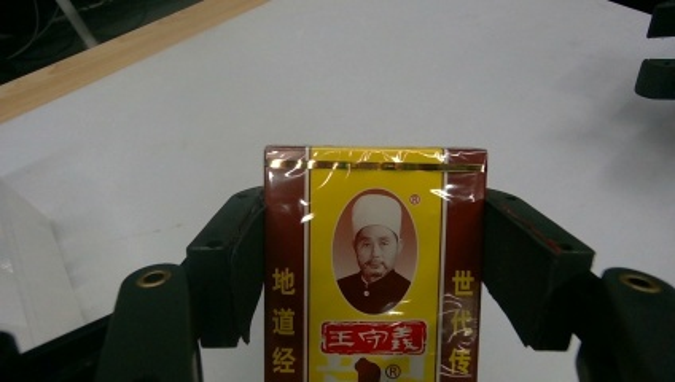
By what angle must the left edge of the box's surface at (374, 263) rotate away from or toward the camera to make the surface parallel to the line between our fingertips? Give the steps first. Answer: Normal (right, down, forward): (0.01, 0.03, -1.00)
Line between the fingertips: (1.00, 0.00, 0.00)
Result: turn it 1° away from the camera
